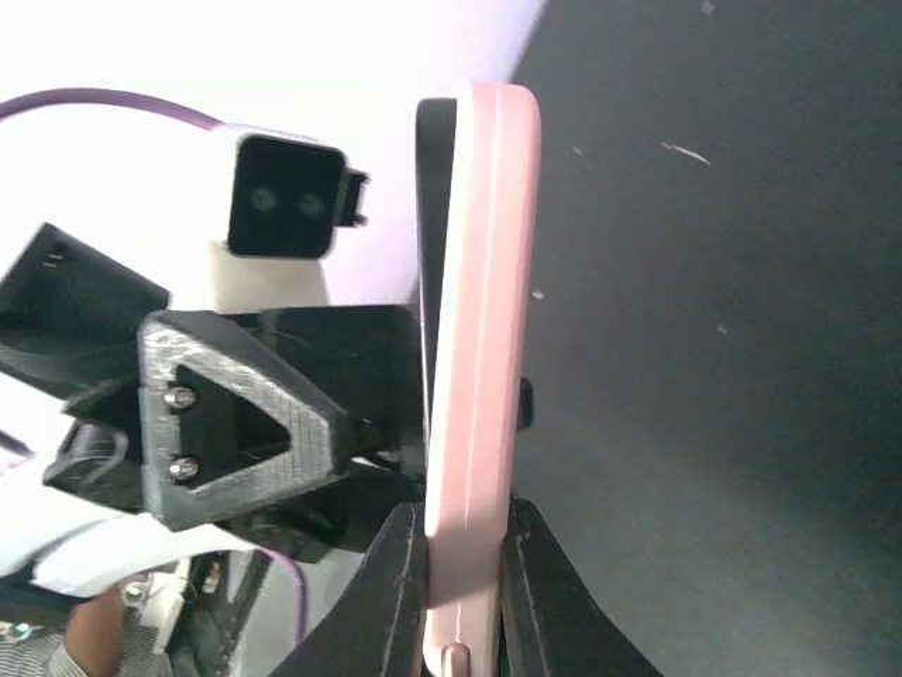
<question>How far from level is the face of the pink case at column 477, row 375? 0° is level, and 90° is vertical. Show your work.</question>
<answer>Normal (right, down, forward): [0.03, 0.02, -1.00]
Up: [-0.85, -0.33, -0.42]
Result: 68 degrees</answer>
